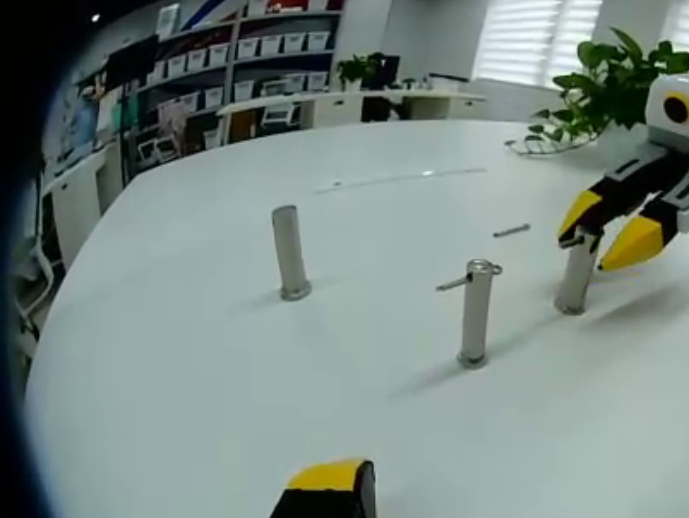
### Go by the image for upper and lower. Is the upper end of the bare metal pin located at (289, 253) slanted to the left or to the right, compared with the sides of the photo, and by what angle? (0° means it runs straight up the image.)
8 degrees to the left

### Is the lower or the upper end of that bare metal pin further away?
the lower end

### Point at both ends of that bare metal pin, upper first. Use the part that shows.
(284, 206) and (297, 299)

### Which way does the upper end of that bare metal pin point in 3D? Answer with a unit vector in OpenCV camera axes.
x=-0.09, y=-0.89, z=-0.45

